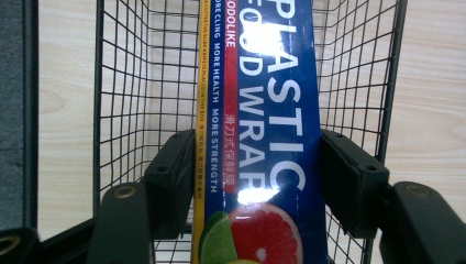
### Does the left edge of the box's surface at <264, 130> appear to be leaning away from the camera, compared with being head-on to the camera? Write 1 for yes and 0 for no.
0

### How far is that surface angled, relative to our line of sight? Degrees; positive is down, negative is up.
-11

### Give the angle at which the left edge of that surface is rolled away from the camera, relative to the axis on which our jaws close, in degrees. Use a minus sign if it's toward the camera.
-7

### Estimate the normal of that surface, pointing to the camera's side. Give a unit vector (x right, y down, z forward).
[0.13, -0.17, -0.98]

